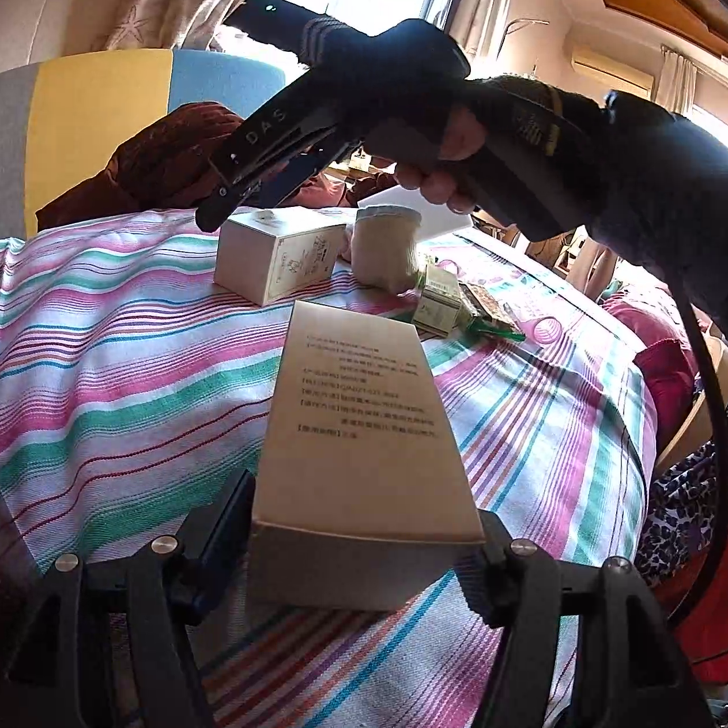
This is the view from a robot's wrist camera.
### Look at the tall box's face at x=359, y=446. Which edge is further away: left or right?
the right edge

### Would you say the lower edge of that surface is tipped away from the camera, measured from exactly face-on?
no

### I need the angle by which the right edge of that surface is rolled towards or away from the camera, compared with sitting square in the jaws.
11° away from the camera

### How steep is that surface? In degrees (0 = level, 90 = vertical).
2°

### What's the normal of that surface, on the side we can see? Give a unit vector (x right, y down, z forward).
x=0.24, y=-0.80, z=-0.56

